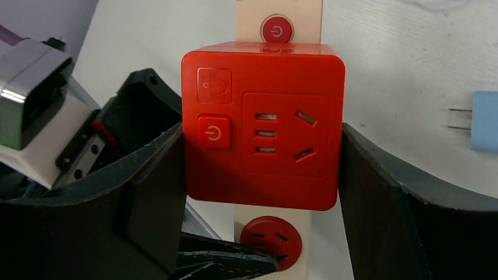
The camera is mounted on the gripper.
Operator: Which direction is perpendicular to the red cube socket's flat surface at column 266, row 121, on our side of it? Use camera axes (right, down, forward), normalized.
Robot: x=-0.18, y=0.36, z=-0.92
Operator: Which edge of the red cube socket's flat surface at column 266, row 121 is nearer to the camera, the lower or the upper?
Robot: Upper
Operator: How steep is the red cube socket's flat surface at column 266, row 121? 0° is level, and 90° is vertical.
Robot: 32 degrees
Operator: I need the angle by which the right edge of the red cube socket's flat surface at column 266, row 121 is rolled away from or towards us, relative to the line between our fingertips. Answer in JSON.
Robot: {"direction": "towards", "degrees": 7}
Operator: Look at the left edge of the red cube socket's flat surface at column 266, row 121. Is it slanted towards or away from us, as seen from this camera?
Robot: Away
